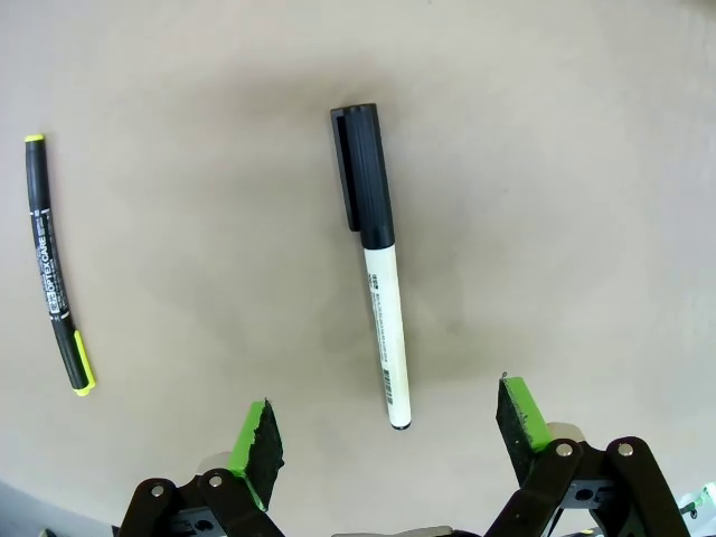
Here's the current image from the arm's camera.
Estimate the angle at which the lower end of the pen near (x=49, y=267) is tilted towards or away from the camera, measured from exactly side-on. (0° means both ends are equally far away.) 18 deg away.
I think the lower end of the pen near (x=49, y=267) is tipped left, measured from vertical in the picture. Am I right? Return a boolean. False
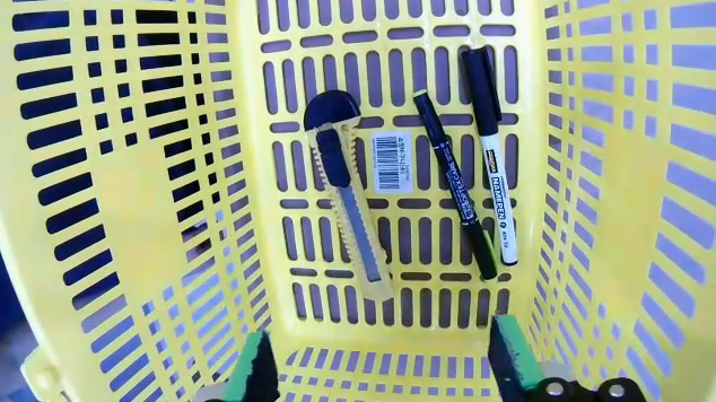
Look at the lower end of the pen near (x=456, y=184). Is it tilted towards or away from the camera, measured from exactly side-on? Away.
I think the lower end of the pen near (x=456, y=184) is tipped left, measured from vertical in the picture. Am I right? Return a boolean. False
